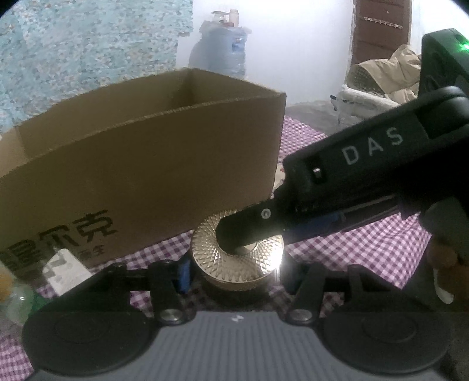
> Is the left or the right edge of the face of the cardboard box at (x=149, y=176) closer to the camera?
the left edge
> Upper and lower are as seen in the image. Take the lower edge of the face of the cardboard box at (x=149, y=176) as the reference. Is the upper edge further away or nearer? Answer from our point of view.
nearer
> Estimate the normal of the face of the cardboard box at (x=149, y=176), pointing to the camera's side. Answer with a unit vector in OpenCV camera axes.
x=0.50, y=0.58, z=-0.65
